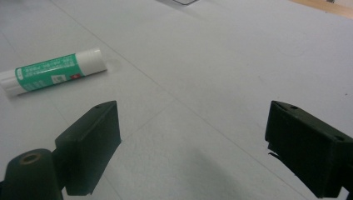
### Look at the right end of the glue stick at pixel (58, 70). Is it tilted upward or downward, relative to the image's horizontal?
Up

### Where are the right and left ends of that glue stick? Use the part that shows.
(103, 58) and (1, 86)

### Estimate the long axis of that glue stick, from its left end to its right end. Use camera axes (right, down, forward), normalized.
[0.92, -0.32, 0.22]

